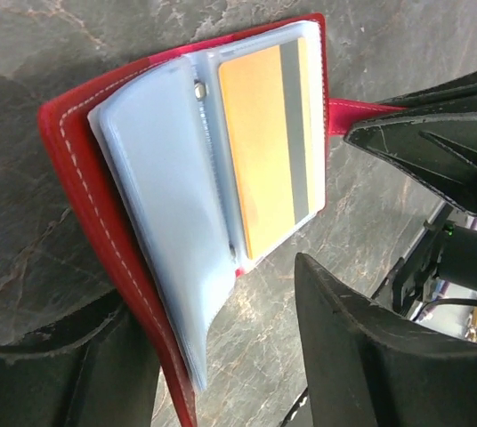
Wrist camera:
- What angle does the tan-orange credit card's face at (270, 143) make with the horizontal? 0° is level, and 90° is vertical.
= 0 degrees
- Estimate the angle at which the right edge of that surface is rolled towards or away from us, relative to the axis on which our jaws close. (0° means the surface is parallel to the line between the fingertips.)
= away by 46 degrees
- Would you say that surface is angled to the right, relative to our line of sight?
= yes
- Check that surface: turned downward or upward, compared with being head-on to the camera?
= down
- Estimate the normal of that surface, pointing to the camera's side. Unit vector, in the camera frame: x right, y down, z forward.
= x=0.73, y=0.25, z=-0.64
